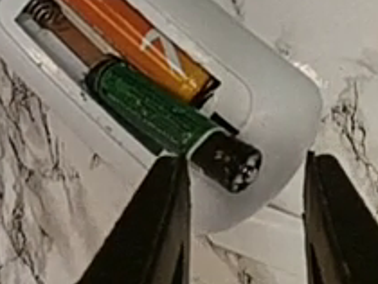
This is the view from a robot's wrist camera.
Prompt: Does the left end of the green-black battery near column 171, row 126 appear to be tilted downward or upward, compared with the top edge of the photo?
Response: Upward

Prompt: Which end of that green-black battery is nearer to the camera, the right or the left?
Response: The right end

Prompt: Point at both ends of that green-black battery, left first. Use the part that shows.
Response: column 89, row 72 and column 256, row 176

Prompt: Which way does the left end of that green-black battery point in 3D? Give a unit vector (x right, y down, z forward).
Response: [-0.84, -0.53, 0.14]

